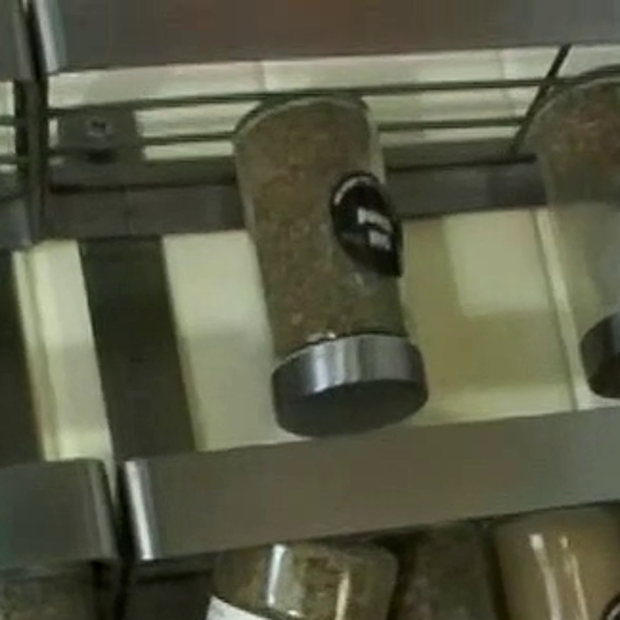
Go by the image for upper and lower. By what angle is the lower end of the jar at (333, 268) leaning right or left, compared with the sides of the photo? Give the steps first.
Ends: lower (355, 432); upper (310, 93)
Result: 7 deg right.
